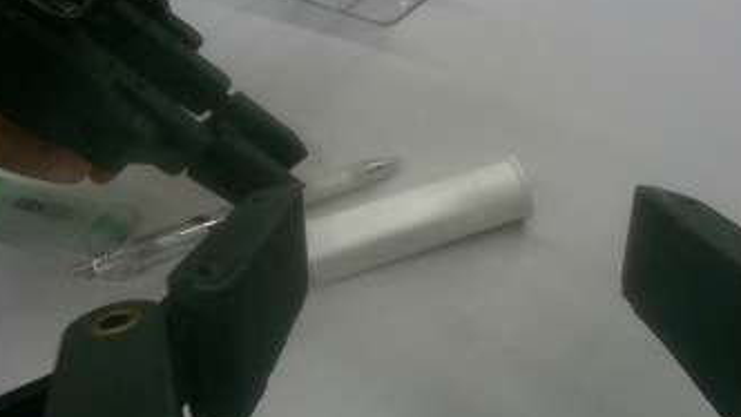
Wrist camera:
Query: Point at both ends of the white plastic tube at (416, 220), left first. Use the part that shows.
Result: (304, 257) and (526, 182)
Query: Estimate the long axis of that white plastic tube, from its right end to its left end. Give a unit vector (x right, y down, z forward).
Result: (-0.95, 0.32, 0.06)
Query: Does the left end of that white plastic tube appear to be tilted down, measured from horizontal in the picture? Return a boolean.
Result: true
